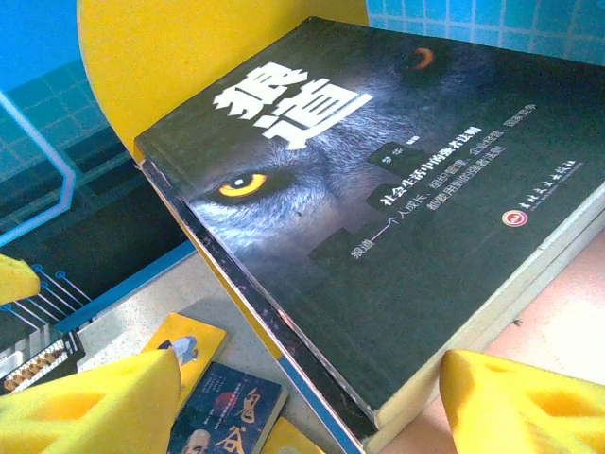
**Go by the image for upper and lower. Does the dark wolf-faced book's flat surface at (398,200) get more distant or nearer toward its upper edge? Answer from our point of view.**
more distant

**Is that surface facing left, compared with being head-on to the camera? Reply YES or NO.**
YES

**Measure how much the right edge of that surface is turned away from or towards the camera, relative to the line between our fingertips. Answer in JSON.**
{"direction": "towards", "degrees": 18}

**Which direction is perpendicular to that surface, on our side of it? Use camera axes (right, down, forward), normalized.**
(-0.32, -0.65, -0.69)

